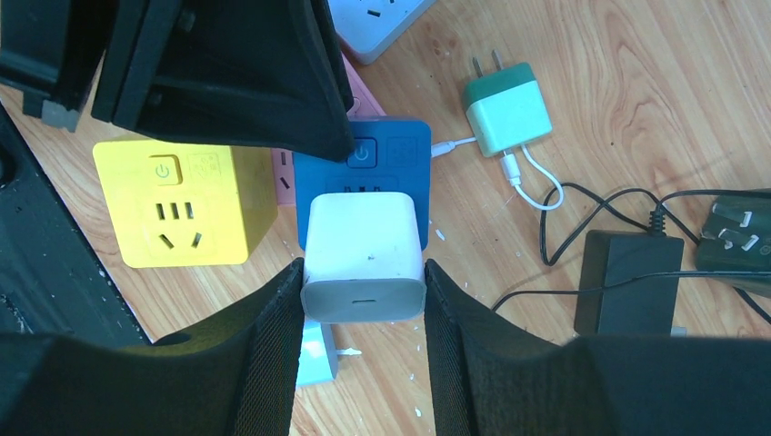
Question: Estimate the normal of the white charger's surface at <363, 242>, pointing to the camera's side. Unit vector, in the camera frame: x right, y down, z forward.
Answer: [0.00, -0.71, -0.70]

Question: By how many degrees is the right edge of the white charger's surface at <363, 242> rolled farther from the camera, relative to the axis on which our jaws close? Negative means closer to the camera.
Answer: 0

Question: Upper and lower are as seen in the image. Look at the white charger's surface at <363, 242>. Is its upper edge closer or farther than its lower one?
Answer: farther

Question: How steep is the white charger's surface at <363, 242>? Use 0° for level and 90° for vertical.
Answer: 50 degrees

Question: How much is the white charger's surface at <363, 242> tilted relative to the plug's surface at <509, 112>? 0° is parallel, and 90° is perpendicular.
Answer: 49 degrees

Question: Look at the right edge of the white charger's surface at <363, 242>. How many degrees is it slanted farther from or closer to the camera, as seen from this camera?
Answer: closer by 3 degrees

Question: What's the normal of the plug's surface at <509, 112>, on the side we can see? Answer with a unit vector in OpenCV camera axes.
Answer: [-0.02, 0.06, -1.00]

